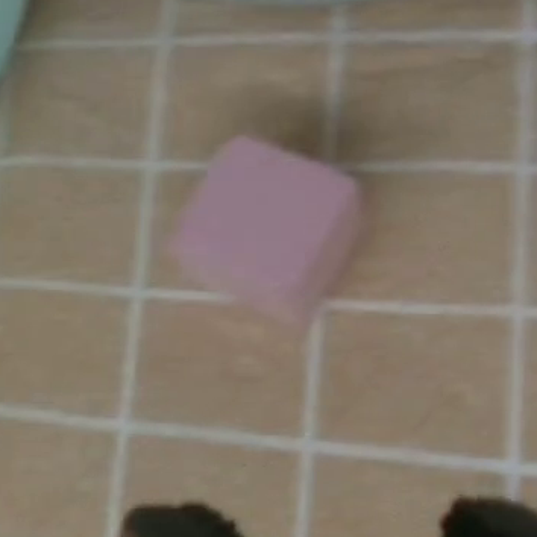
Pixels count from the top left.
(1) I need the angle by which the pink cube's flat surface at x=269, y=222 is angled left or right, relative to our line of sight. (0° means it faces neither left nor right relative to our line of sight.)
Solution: left by 8 deg
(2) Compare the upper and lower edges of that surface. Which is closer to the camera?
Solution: the lower edge
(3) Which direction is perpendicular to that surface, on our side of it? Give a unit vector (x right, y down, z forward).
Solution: (-0.13, -0.28, -0.95)
